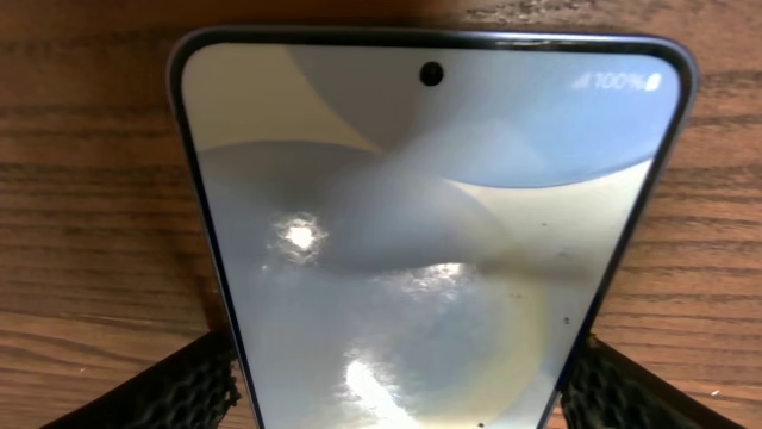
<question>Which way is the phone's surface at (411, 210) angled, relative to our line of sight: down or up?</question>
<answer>Down</answer>
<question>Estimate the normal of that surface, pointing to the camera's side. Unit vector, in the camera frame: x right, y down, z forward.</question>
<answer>(-0.02, 0.50, -0.87)</answer>
